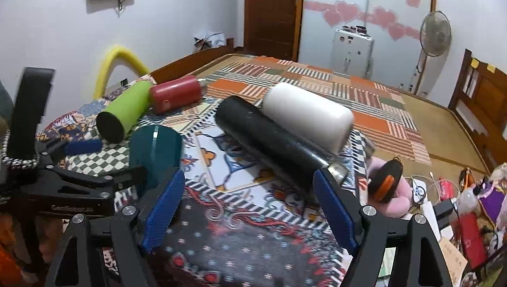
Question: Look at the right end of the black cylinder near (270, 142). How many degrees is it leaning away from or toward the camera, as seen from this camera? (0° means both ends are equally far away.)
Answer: 34° toward

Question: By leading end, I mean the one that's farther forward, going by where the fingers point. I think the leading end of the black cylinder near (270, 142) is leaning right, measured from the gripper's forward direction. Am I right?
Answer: No

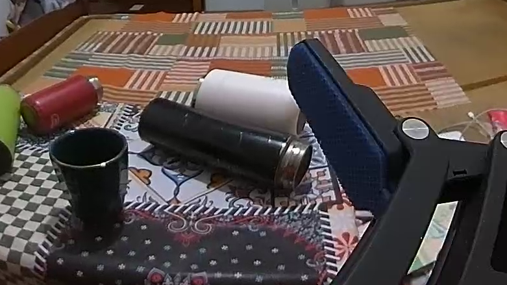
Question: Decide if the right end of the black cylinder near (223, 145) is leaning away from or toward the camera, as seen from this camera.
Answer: Toward

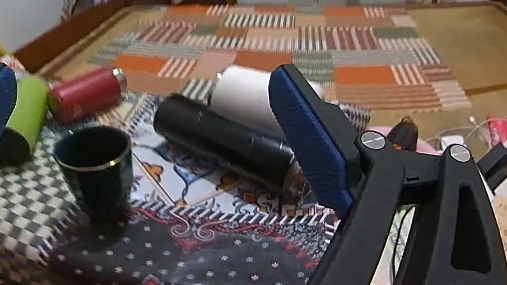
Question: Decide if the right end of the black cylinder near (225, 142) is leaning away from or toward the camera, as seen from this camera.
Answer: Toward

